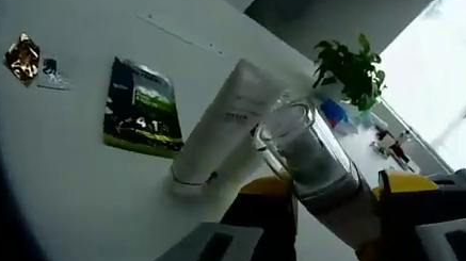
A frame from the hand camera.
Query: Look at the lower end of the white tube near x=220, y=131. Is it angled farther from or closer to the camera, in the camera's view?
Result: Farther from the camera
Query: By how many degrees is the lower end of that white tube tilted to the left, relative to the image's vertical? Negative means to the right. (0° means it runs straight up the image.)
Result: 37
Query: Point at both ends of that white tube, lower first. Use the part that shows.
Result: x=176, y=193 and x=268, y=71
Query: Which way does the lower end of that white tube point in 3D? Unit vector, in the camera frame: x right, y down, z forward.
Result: x=-0.54, y=0.65, z=0.53
